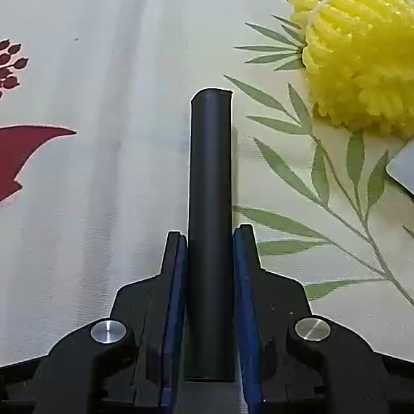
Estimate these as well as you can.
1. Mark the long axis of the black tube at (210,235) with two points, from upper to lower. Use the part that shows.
(210,89) and (210,381)
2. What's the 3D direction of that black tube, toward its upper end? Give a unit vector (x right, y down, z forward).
(0.00, -0.90, 0.44)
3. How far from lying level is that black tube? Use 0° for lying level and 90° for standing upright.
5°
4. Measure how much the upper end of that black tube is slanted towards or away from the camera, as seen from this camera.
away by 25°
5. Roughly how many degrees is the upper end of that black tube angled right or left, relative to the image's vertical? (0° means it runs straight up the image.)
0°
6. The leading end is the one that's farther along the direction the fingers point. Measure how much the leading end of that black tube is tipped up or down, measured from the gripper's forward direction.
up by 40°
